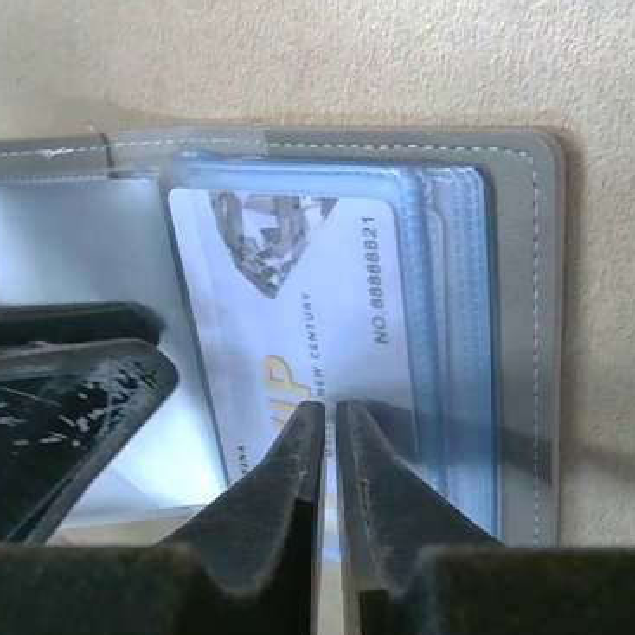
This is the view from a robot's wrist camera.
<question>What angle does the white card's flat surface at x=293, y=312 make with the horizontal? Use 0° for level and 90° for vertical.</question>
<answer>1 degree</answer>
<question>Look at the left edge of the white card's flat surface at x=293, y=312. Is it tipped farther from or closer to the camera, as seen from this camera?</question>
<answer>farther from the camera</answer>
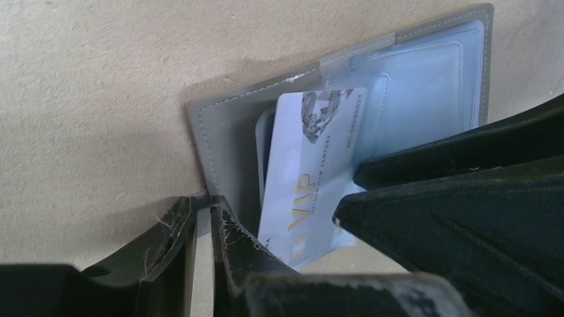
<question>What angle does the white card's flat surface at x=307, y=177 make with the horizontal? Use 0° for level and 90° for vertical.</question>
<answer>9 degrees</answer>
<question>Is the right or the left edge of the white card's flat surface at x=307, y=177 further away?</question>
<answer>the right edge</answer>
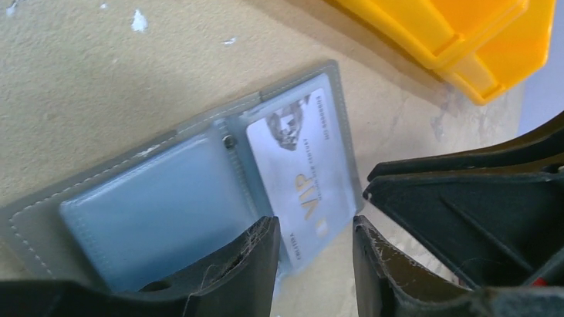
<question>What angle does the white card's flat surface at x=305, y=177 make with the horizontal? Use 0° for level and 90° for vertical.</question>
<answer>2 degrees</answer>
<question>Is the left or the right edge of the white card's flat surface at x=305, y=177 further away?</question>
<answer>the right edge</answer>
